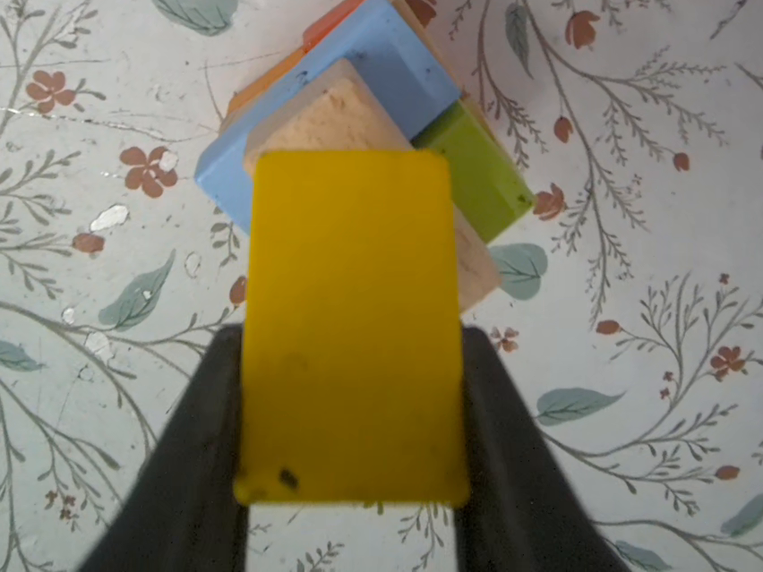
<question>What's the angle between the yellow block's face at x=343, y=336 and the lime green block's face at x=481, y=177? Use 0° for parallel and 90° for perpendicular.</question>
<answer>35°</answer>
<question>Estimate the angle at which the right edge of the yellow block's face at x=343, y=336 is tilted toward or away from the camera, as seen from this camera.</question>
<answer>1° away</answer>
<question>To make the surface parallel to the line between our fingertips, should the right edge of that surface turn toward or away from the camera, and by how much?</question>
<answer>Turn it 1° toward the camera</answer>
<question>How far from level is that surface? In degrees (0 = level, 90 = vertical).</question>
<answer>36°</answer>
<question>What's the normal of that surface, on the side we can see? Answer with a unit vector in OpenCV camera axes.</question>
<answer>(0.08, -0.03, -1.00)</answer>
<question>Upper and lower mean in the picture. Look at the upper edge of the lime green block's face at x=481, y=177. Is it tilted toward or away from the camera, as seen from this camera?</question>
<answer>Toward</answer>
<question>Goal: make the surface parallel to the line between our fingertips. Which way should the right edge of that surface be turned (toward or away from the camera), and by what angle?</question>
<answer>Turn it 5° toward the camera</answer>
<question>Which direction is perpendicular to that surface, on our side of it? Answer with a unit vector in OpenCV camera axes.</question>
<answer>(0.14, 0.54, -0.83)</answer>
